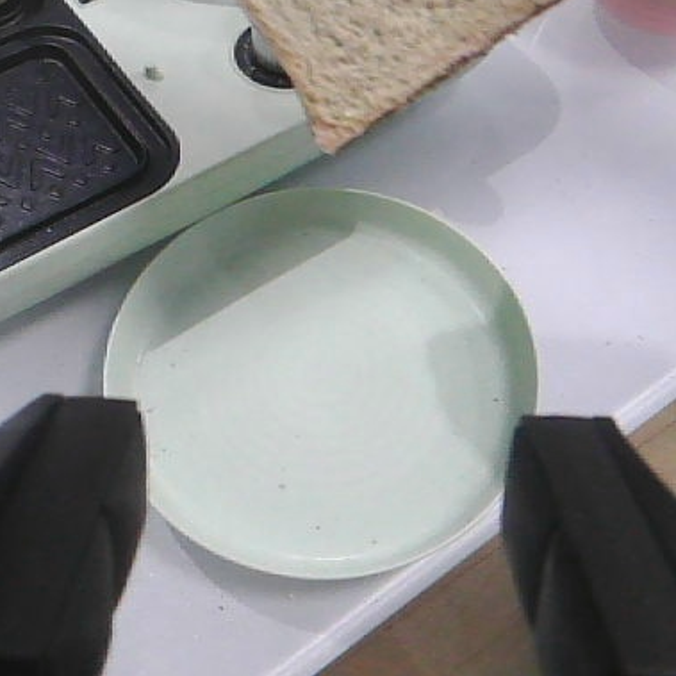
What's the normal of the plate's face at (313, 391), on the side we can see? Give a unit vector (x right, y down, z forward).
(0.03, -0.49, -0.87)
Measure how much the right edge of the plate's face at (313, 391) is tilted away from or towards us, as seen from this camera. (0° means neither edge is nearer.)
1 degree away.
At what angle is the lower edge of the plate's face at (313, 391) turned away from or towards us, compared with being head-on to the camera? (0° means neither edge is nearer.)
26 degrees towards.
